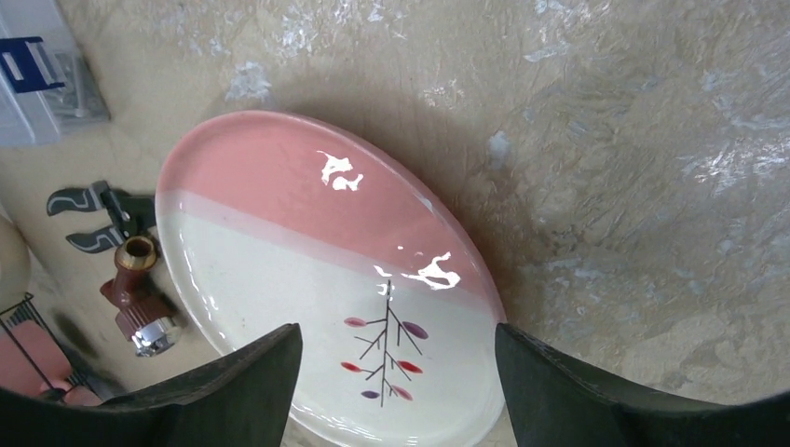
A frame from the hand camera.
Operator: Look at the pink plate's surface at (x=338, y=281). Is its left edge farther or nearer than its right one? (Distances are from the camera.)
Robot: farther
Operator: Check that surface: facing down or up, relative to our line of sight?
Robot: down
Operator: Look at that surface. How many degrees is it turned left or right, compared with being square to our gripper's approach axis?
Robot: 28° left
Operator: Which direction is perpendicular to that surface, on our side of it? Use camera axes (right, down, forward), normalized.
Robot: (-0.46, 0.45, -0.77)
